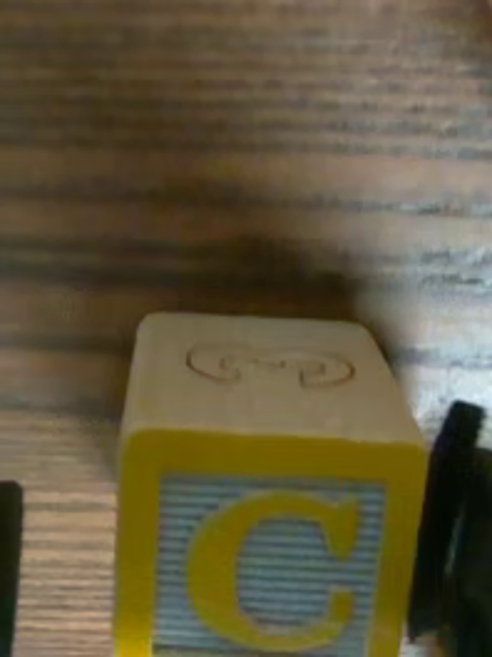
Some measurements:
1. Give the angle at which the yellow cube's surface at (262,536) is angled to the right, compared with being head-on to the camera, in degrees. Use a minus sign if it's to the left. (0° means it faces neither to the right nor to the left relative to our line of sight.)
5
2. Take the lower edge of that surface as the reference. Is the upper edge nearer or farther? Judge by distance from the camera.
Nearer.
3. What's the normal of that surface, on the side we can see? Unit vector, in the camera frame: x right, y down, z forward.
[0.06, 0.33, -0.94]
